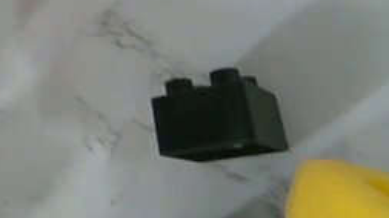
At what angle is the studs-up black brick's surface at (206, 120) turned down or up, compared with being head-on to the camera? 6 deg up
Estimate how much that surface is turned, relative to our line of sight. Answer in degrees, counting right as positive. -23
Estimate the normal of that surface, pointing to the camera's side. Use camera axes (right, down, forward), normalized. x=-0.40, y=-0.11, z=-0.91
